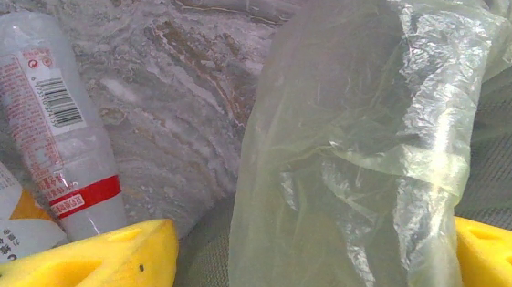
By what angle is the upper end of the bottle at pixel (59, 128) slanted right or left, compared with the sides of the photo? 20° left
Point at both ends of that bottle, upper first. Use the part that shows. (17, 12) and (98, 237)
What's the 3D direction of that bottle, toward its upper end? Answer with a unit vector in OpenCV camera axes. [-0.34, -0.94, -0.07]
